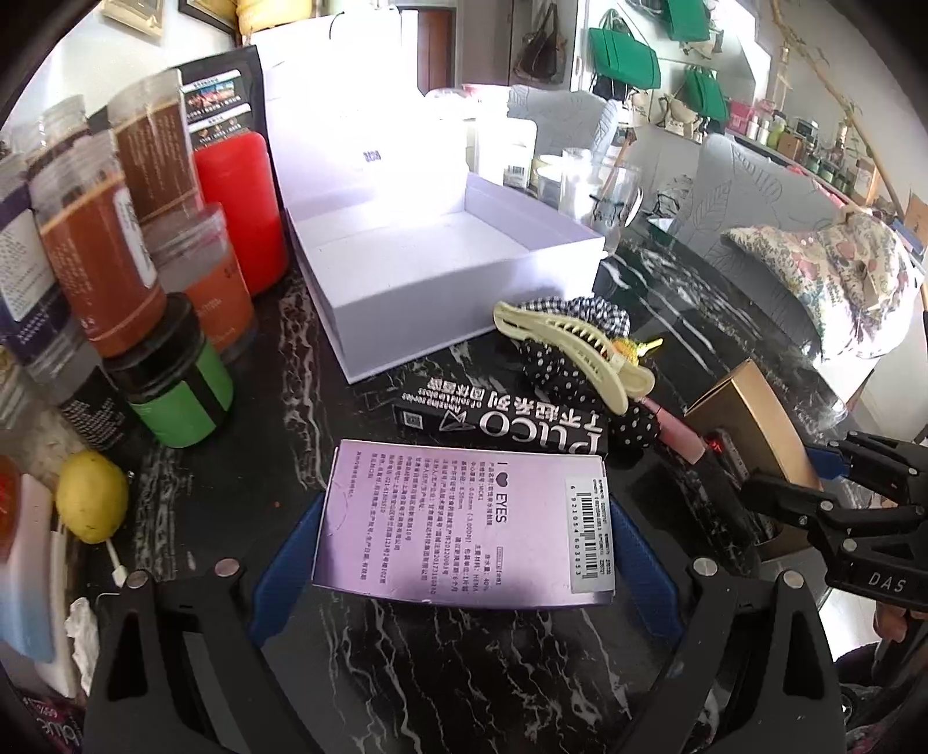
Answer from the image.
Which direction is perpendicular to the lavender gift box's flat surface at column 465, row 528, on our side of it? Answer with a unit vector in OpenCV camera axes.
x=0.00, y=-0.59, z=-0.81
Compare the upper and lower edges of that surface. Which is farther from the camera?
The upper edge
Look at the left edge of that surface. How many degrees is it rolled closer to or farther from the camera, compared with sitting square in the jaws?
Farther from the camera by 1 degree
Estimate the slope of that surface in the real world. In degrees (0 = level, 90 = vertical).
7 degrees
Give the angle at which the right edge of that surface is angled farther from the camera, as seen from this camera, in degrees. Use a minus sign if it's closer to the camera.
0
